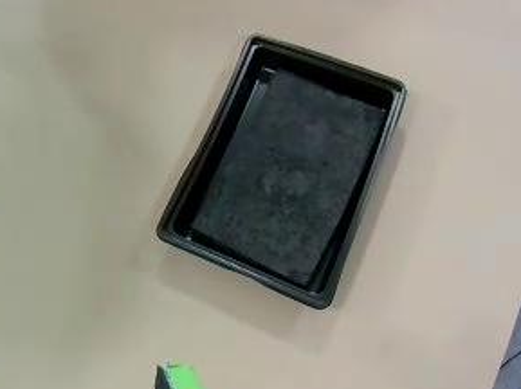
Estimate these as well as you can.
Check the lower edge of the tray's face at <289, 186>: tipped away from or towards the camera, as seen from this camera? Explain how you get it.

Normal (right, down, forward): x=-0.02, y=-0.37, z=-0.93
Result: Towards.

